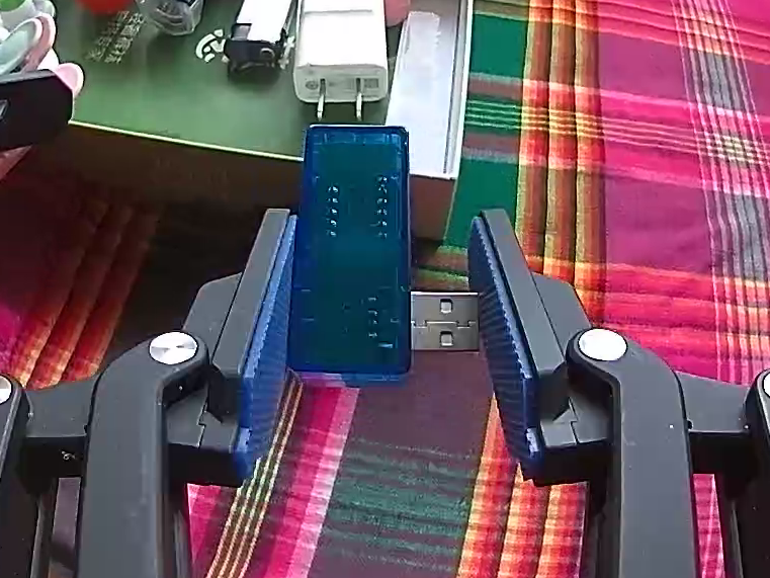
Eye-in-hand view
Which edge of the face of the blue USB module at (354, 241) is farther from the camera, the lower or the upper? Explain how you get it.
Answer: Normal (right, down, forward): x=-0.09, y=-0.25, z=-0.96
Result: Upper.
